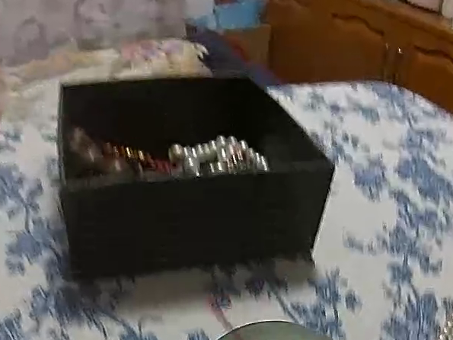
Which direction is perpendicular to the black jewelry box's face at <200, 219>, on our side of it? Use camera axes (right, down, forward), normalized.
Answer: x=0.28, y=0.53, z=-0.80
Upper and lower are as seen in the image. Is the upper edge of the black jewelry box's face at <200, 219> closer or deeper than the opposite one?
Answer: closer
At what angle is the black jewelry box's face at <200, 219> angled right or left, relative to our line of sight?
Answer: right by 18 deg
